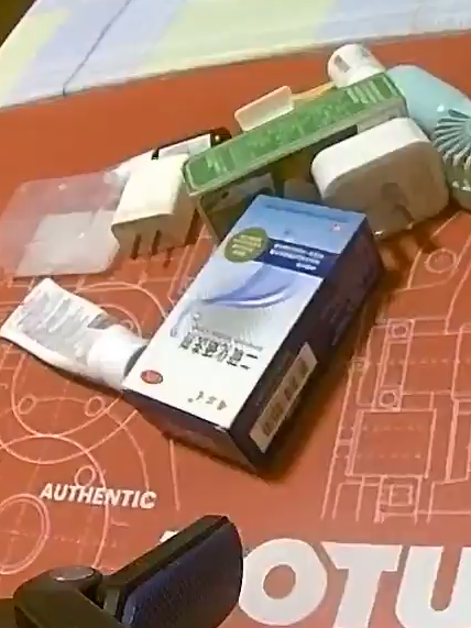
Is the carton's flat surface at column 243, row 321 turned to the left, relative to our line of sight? Yep
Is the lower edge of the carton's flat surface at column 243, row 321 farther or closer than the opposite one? Closer
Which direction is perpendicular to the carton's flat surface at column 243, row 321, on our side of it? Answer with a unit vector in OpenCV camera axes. (-0.38, -0.61, -0.70)
